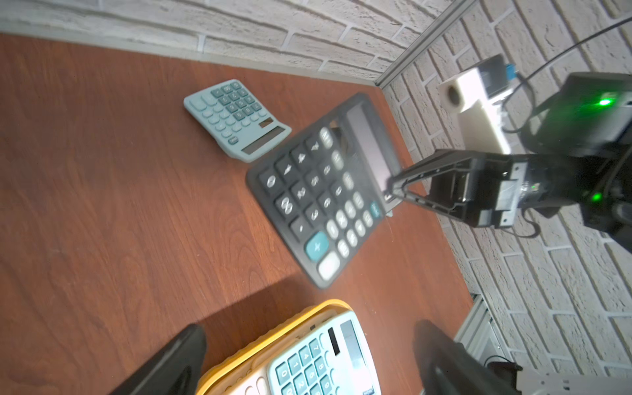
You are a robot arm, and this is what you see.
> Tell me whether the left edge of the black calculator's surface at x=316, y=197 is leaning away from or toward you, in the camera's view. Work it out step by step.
Normal (right, down, forward): x=0.64, y=-0.14, z=-0.76
Result: toward me
